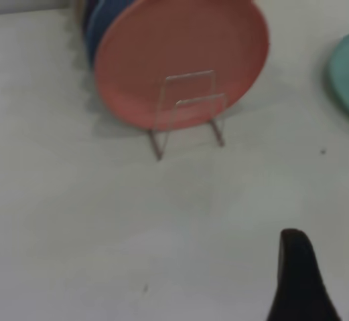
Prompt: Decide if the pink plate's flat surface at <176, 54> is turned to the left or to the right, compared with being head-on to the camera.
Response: To the right

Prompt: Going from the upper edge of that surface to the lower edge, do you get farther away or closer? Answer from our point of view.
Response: Farther away

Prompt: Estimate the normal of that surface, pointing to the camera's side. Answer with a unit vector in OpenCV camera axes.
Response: [0.28, 0.80, -0.54]

